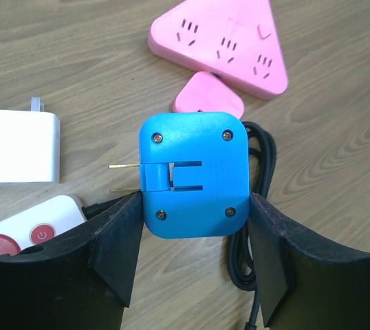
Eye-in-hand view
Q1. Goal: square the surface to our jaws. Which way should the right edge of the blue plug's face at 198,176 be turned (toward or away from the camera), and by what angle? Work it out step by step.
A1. Normal (right, down, forward): x=-0.04, y=0.08, z=-1.00
Line between the fingertips: x=1.00, y=-0.01, z=-0.08
Result: Turn it 3 degrees toward the camera

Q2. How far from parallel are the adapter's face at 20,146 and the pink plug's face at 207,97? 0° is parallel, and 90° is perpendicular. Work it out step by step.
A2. Normal (right, down, forward): x=0.25, y=-0.12, z=-0.96
Other normal: x=0.22, y=-0.09, z=-0.97
Result: 3 degrees

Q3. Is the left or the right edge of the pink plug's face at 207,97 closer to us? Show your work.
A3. Normal (right, down, forward): x=0.22, y=-0.09, z=-0.97
Result: Left

